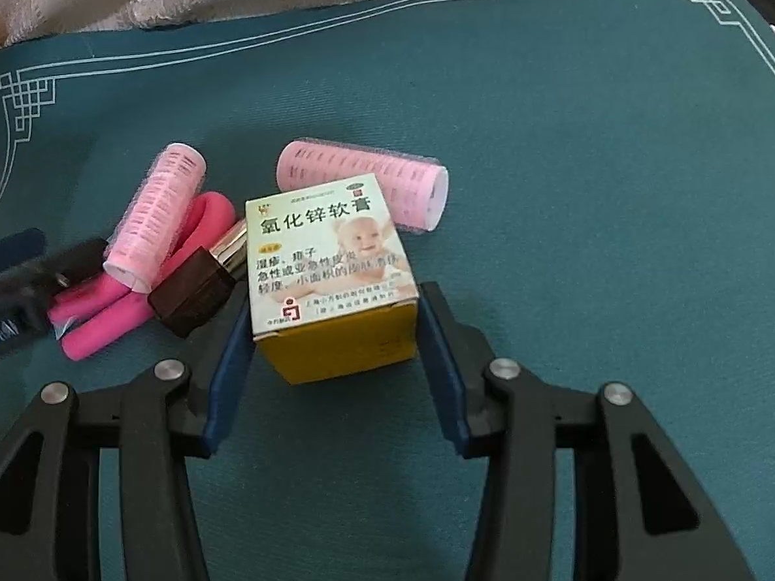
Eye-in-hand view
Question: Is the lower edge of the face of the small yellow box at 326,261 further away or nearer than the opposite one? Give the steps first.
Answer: Normal (right, down, forward): (-0.07, -0.48, -0.87)
Result: nearer

